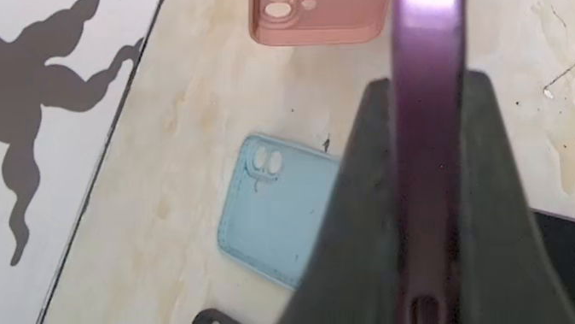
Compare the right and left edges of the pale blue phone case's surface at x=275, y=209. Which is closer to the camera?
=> The right edge.
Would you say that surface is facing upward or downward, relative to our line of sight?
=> Upward.
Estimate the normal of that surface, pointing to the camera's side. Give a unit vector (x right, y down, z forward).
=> (-0.69, -0.18, -0.70)
